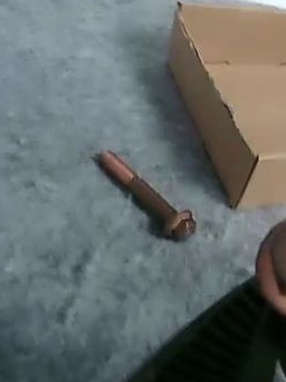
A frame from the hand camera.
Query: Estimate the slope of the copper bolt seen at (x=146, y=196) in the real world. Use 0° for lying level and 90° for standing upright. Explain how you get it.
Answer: Ends: right (x=190, y=236); left (x=100, y=153)
Axis, left to right (right, down, forward): [0.62, 0.61, -0.49]
Up: [0.10, -0.62, -0.78]
Result: 4°
